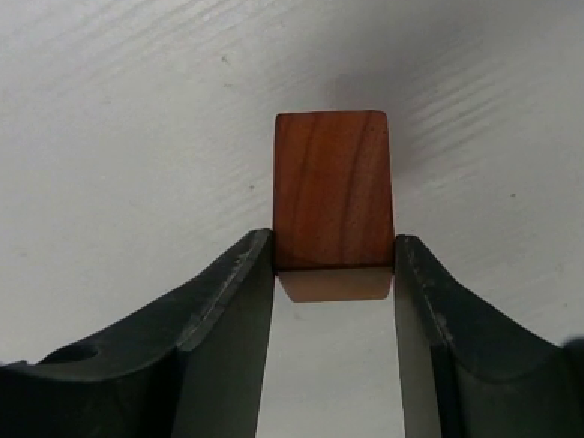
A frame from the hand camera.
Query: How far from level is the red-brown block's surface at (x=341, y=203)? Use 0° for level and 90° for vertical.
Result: 34°.
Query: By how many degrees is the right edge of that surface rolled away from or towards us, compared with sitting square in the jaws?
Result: 2° away from us.
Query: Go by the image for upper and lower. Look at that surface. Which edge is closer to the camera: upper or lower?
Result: The lower edge.
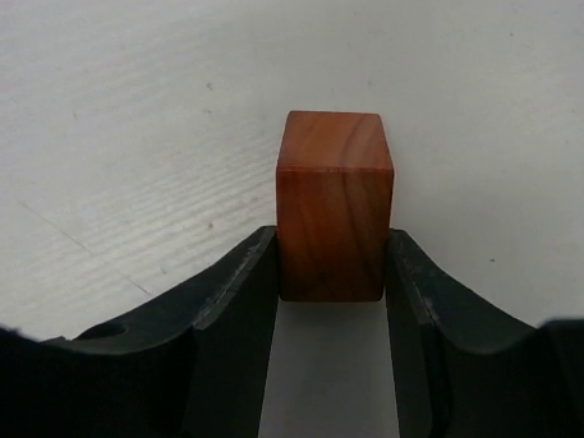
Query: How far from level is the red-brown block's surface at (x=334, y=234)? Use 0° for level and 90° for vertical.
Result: 31°.
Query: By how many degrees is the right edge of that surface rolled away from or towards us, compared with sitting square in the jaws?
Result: 3° away from us.
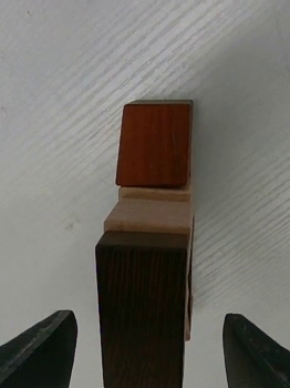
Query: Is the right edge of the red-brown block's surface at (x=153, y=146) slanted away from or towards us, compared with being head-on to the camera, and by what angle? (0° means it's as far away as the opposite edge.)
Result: 6° towards us.
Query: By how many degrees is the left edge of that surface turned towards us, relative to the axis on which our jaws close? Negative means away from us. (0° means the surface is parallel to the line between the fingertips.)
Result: -3
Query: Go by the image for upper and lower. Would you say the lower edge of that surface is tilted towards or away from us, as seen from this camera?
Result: Towards us.
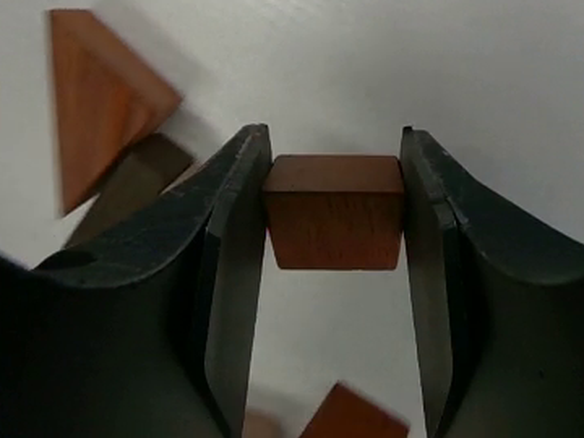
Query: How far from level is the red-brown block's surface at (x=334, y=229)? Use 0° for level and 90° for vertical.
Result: 38°.
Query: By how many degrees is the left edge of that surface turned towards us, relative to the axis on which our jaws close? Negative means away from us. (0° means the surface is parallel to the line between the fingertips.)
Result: 2
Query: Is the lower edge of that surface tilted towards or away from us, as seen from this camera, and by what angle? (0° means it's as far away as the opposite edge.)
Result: 55° away from us.
